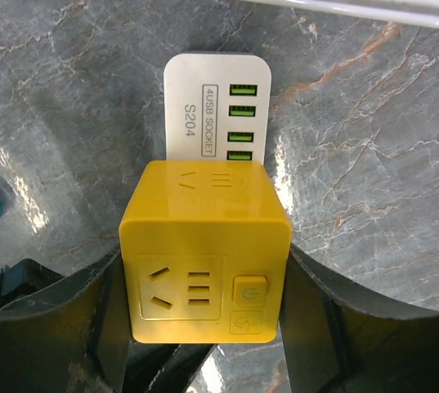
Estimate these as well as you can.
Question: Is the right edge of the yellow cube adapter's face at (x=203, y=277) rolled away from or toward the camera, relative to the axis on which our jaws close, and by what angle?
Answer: 1° away from the camera.

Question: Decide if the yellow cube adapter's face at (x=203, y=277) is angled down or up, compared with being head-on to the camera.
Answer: Down.

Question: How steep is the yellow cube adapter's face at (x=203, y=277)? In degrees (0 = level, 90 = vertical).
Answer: 4°.

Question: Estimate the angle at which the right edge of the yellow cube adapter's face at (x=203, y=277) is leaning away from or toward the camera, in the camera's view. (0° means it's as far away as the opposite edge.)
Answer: 0°.

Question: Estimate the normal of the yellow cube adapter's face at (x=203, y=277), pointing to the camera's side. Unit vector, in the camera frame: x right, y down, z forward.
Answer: (0.04, 0.41, -0.91)

